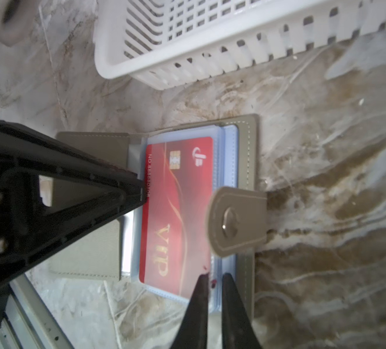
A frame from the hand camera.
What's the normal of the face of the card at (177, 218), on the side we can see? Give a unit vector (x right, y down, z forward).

[-0.60, -0.07, -0.80]

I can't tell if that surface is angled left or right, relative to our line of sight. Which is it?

Left

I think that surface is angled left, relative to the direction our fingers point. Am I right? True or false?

True

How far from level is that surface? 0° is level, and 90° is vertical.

3°

